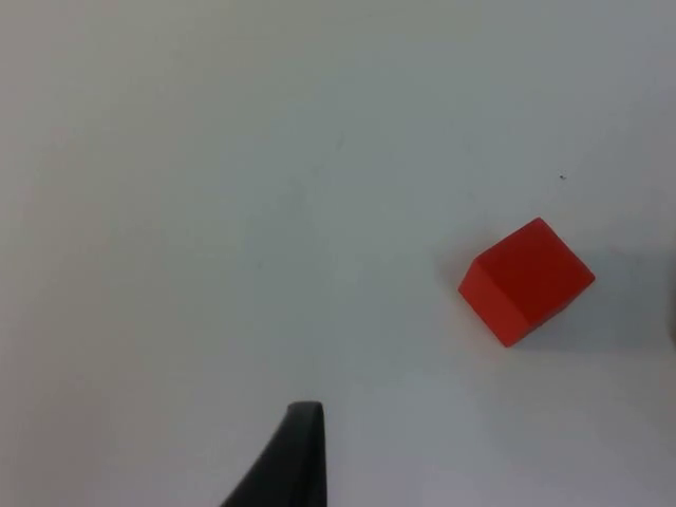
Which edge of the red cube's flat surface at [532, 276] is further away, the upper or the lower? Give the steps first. Normal (right, down, forward): [0.02, -0.45, -0.89]
Result: upper
